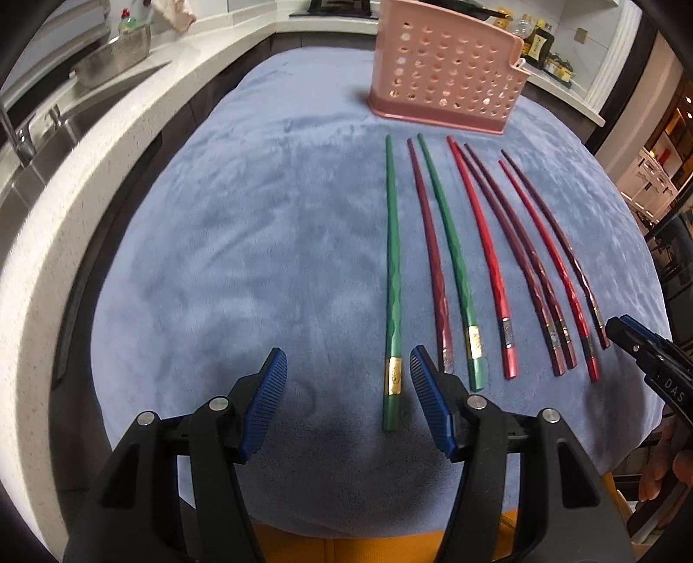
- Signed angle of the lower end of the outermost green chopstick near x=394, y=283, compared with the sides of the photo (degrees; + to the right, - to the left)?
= 0
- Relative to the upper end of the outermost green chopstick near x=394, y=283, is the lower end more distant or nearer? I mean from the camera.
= Nearer.
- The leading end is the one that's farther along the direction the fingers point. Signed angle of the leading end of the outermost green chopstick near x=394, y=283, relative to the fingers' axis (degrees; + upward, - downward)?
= 49
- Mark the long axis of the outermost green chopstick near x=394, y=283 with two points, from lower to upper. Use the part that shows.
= x=389, y=431 and x=388, y=135
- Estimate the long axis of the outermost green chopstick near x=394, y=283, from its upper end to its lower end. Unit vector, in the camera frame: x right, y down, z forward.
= x=-0.07, y=0.90, z=-0.43
